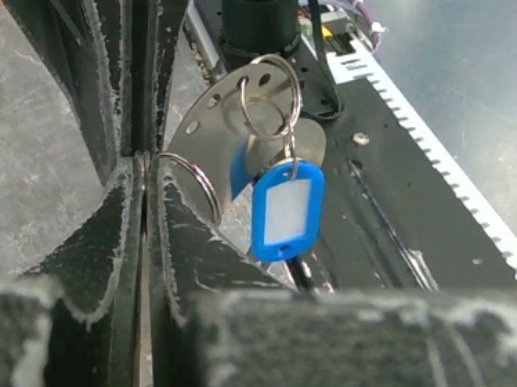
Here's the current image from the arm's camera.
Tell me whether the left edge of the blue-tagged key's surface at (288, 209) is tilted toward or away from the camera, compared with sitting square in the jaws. toward
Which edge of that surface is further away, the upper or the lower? lower
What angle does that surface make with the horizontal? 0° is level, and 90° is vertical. 84 degrees
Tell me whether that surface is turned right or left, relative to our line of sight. right
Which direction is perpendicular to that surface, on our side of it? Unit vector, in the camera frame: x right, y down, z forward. x=0.35, y=0.67, z=-0.65
